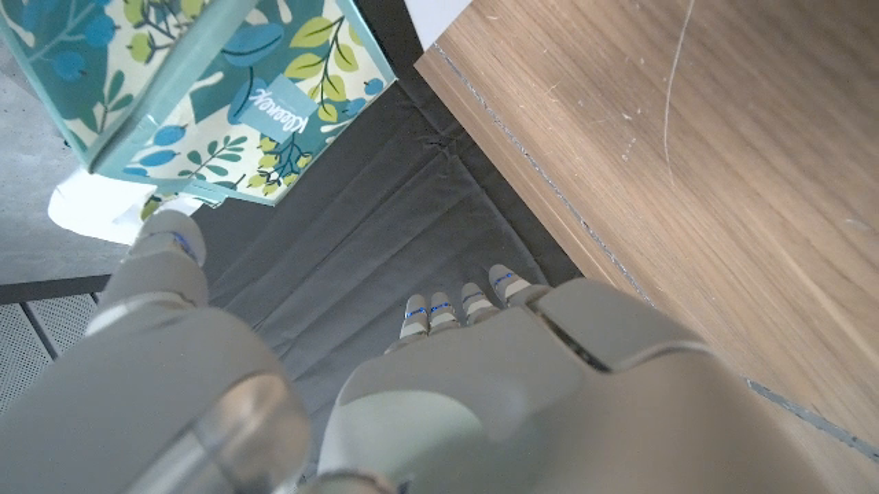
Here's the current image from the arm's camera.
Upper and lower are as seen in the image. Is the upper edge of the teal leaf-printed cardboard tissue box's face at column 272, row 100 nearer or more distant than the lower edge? Nearer.
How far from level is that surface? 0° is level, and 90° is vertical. 89 degrees.
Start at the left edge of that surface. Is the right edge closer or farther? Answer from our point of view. Farther.
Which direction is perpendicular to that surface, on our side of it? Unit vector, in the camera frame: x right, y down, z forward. [0.62, 0.77, -0.14]
